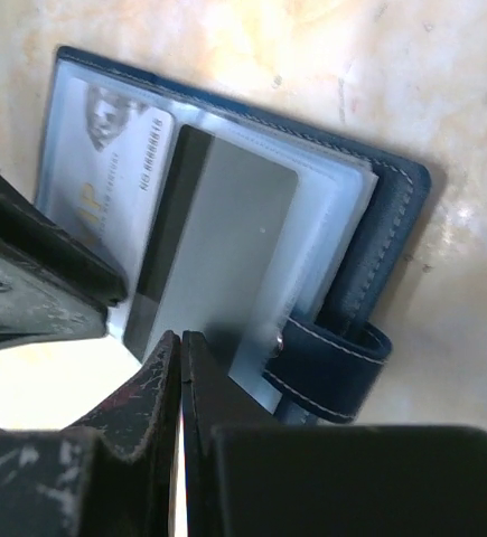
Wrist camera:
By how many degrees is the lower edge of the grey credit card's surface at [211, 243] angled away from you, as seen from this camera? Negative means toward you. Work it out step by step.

Normal (right, down, forward): [-0.60, 0.09, -0.79]
Result: 4

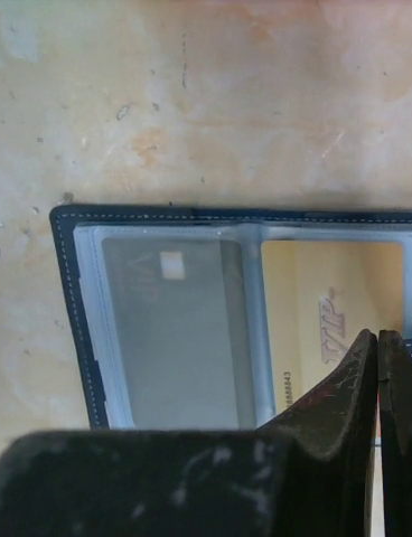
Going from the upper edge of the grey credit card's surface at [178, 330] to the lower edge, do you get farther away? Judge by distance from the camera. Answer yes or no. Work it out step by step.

Normal (right, down, forward): [-0.37, 0.30, -0.88]
Result: yes

